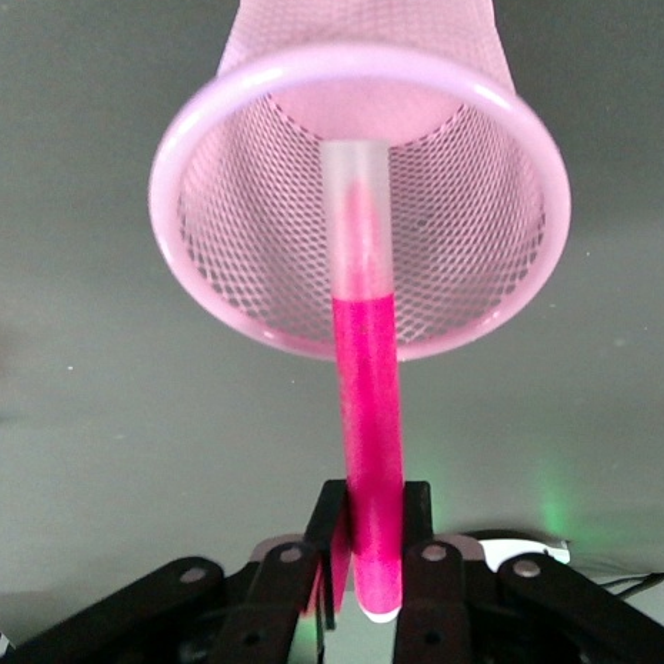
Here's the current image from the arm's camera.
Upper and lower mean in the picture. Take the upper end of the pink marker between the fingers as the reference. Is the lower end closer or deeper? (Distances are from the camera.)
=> deeper
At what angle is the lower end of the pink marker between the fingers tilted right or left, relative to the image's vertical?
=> 4 deg right
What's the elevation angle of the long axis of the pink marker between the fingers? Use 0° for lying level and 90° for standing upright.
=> 36 deg
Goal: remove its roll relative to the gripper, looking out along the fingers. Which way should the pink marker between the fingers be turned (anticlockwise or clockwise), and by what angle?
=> turn it 1 deg clockwise
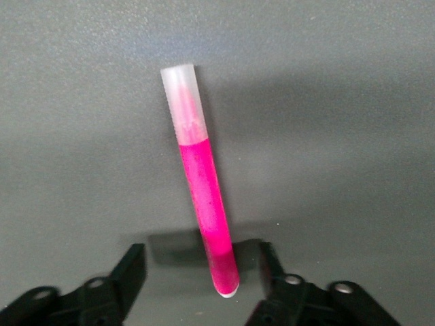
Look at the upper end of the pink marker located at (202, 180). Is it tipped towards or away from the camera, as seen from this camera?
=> towards
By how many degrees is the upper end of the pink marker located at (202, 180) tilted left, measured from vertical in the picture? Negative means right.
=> 13
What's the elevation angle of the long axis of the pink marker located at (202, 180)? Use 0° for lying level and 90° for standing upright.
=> 3 deg
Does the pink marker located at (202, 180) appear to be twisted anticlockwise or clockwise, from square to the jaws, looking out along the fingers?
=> anticlockwise
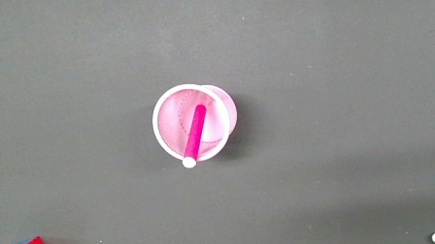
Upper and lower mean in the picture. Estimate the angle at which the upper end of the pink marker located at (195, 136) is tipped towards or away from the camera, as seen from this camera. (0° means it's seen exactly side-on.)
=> 44 deg away
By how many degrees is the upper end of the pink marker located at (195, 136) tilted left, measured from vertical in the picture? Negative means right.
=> -12
